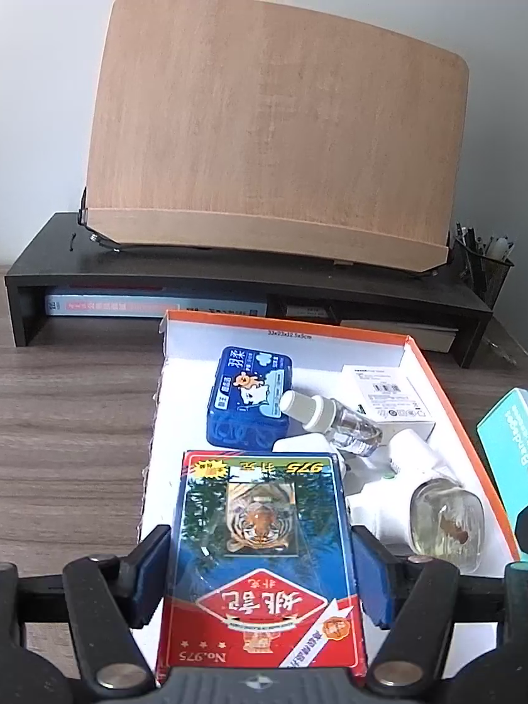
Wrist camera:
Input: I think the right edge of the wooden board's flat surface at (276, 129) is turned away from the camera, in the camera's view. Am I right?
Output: Yes.
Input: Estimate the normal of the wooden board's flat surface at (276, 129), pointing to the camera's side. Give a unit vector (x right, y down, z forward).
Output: x=0.17, y=0.31, z=-0.94
